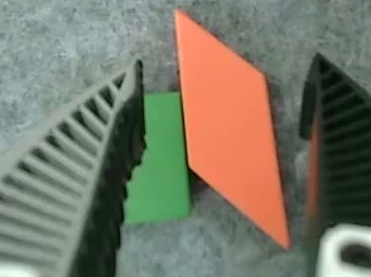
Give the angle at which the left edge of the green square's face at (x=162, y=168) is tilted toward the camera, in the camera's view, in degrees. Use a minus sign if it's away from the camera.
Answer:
-3
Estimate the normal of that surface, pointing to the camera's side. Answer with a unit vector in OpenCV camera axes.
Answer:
[-0.01, -0.04, -1.00]
